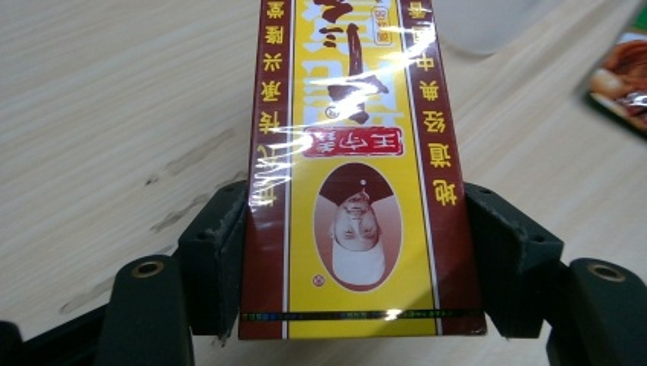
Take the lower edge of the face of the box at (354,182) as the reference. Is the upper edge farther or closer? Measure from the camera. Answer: Farther.
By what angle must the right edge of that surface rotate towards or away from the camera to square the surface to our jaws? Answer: Turn it towards the camera by 1°.
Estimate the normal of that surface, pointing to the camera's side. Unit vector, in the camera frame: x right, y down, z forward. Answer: [0.02, -0.34, -0.94]
